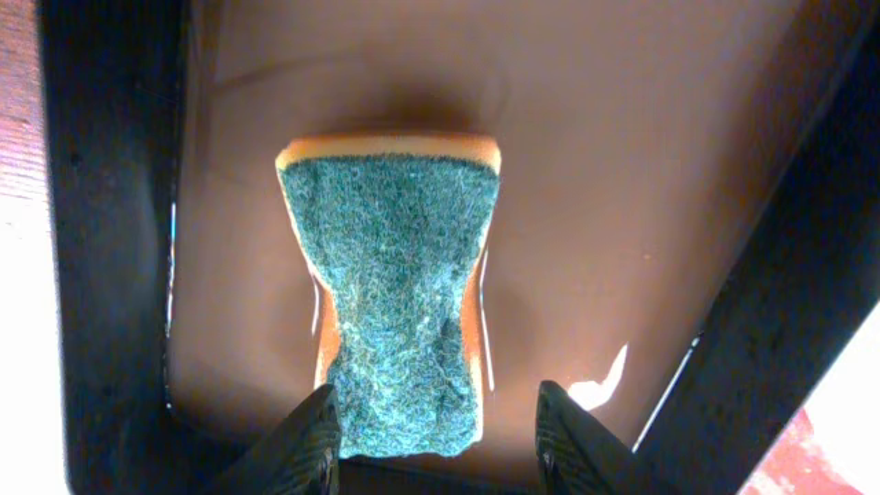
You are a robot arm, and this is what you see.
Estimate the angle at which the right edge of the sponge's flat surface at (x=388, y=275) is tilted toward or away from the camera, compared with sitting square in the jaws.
2° away
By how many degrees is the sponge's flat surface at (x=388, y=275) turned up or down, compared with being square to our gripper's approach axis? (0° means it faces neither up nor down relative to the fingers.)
5° up
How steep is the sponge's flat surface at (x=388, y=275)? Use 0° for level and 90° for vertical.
1°
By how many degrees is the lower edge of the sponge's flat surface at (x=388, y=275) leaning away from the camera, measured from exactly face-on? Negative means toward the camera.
25
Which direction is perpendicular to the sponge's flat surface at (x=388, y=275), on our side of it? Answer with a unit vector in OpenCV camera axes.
(0.04, 0.36, -0.93)
